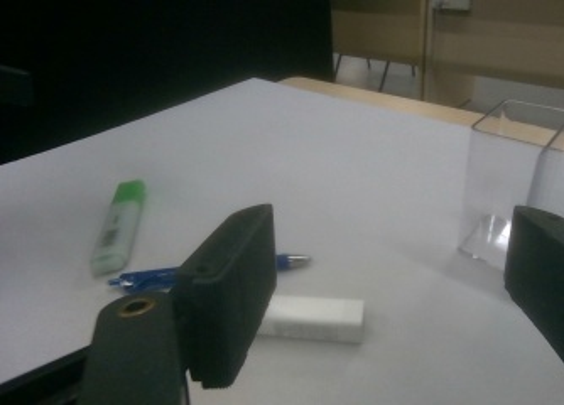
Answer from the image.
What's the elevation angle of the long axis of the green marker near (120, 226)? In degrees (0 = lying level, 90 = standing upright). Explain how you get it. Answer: Ends: upper (135, 179); lower (104, 275)
Axis, lower to upper (right, down, forward): (-0.15, -0.55, 0.82)
Up: (-0.17, -0.81, -0.56)
Result: 0°
